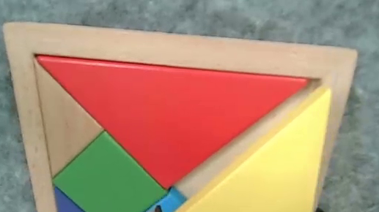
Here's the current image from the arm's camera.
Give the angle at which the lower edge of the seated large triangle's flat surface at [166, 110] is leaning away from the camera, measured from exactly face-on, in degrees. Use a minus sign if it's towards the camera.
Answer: 16
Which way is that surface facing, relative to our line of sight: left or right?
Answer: Left
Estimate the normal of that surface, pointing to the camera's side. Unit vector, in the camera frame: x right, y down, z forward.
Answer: x=-0.13, y=0.25, z=-0.96
